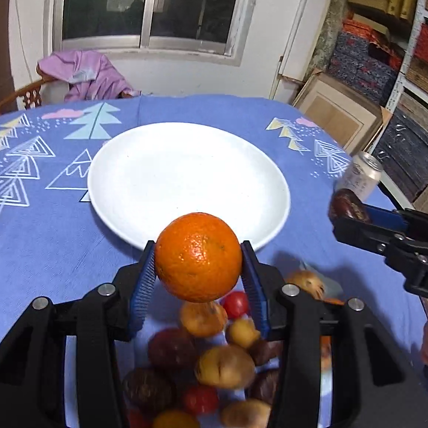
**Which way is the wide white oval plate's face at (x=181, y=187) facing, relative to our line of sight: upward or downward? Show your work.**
Normal (right, down, forward): [0.23, -0.62, -0.75]
Result: up

